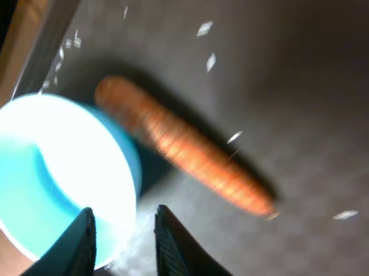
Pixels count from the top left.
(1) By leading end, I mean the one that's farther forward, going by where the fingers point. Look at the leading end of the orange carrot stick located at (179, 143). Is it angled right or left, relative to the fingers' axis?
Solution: Left.
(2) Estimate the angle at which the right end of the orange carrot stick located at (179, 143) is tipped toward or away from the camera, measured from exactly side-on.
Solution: 6° away from the camera.
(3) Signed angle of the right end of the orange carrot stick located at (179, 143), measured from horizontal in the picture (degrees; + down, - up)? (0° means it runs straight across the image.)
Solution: 37
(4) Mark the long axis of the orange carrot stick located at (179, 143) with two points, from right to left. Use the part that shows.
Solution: (272, 214) and (99, 83)
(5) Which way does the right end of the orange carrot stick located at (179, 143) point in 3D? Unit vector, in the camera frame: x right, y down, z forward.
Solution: x=0.79, y=0.61, z=0.10
